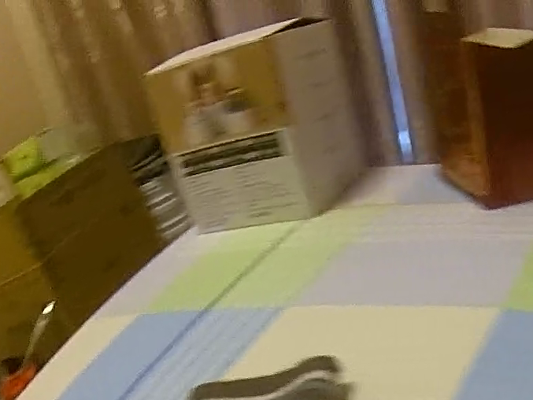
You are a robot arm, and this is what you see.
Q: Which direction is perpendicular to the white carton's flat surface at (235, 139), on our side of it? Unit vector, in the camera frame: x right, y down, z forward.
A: (-0.42, 0.39, -0.82)
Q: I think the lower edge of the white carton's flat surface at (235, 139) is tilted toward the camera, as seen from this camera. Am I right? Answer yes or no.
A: No
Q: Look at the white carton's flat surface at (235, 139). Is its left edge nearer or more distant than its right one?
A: More distant
